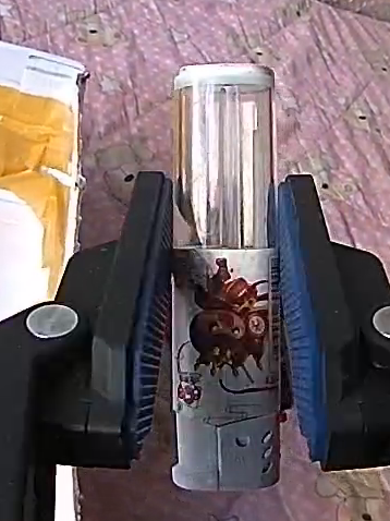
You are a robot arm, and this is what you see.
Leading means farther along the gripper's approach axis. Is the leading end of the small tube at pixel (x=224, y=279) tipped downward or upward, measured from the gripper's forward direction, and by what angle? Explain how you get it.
Ends: upper (x=225, y=64); lower (x=223, y=490)
Axis, lower to upper (right, down, forward): [0.01, -1.00, -0.04]
Fingers: [0.03, -0.59, 0.81]
Result: upward by 56 degrees
